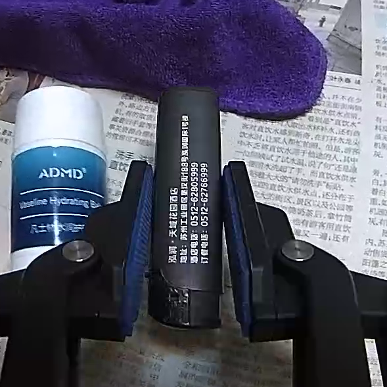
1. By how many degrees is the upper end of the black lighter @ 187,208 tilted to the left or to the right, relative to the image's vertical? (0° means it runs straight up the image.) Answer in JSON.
{"direction": "right", "degrees": 2}
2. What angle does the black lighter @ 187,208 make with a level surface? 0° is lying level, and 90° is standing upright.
8°
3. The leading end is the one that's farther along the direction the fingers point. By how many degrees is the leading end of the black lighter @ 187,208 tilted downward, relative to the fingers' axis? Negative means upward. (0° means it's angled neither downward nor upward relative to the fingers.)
-47
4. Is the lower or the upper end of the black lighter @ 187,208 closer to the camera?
Lower
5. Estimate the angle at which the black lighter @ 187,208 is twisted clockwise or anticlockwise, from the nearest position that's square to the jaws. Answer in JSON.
{"direction": "clockwise", "degrees": 2}
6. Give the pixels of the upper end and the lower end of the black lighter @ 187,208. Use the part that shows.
191,87 and 183,328
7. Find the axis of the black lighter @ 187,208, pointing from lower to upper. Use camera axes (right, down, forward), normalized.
(0.03, -0.98, 0.19)
